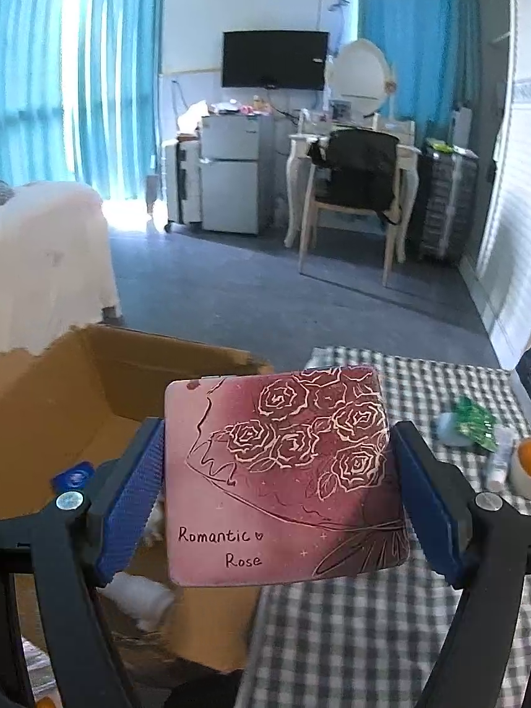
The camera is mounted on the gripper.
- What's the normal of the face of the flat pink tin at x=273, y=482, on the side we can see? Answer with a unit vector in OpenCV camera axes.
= x=-0.06, y=-0.44, z=-0.89
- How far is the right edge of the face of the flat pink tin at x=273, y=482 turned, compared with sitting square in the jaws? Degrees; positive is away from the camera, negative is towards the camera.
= -2
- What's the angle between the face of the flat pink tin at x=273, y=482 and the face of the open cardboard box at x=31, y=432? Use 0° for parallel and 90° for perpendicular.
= 82 degrees.
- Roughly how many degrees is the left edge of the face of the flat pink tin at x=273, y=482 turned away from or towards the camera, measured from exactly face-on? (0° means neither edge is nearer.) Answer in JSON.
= {"direction": "away", "degrees": 2}
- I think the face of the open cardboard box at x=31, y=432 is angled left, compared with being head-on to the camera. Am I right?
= No.
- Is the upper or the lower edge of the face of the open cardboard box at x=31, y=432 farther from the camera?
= The lower edge.
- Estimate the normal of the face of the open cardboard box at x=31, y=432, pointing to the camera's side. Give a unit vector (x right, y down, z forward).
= x=0.96, y=0.08, z=-0.25
